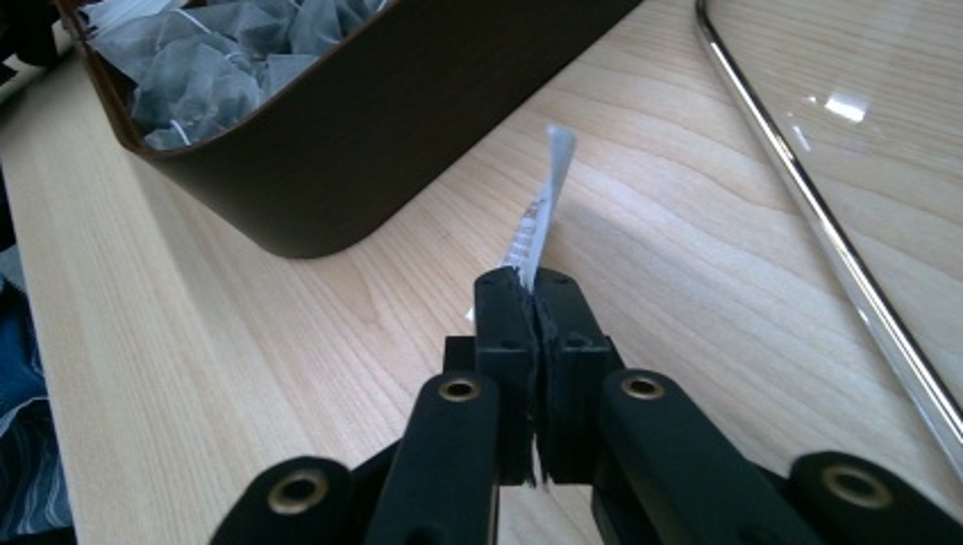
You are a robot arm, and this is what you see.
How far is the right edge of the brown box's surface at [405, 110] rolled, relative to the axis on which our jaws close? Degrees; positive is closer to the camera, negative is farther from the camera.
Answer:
-37
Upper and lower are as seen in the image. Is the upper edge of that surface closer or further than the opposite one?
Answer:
closer
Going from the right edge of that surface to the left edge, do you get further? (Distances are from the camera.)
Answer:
no
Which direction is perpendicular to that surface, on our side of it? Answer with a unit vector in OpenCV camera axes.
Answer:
x=0.60, y=0.59, z=-0.53
